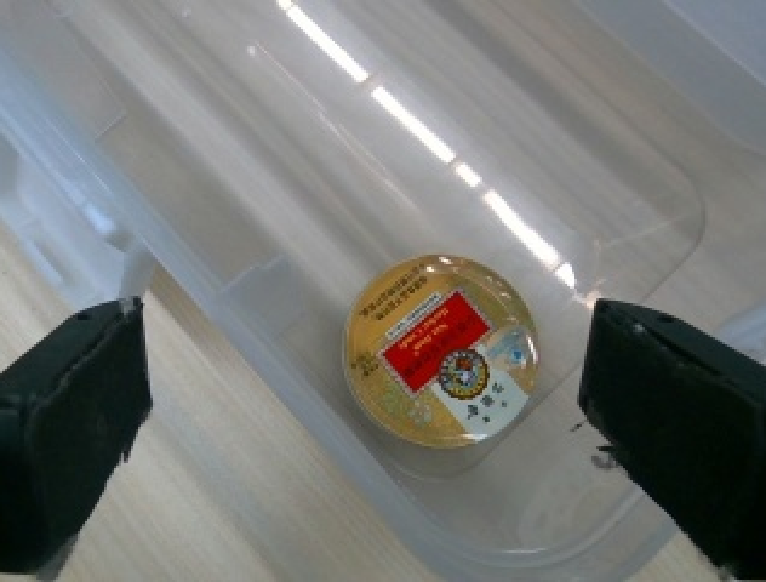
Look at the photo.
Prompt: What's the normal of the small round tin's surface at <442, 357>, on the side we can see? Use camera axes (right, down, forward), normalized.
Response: x=0.09, y=-0.17, z=-0.98

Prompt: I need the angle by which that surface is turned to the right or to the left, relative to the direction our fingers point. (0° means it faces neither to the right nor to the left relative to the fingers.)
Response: To the left by 2 degrees

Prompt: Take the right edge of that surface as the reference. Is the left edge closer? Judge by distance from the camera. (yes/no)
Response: Yes

